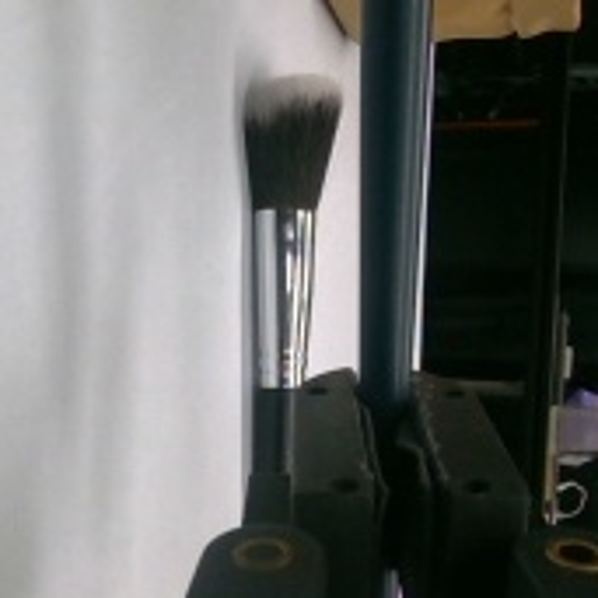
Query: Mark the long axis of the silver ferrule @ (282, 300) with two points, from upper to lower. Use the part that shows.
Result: (285, 210) and (280, 387)
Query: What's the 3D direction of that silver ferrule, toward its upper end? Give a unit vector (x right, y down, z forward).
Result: x=0.03, y=-1.00, z=0.08
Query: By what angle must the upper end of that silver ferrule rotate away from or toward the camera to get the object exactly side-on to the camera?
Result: Turn it toward the camera by 4°
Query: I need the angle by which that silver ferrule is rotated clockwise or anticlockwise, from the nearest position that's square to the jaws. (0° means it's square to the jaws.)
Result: Clockwise by 1°
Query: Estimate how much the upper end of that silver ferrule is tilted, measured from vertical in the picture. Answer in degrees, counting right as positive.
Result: 2
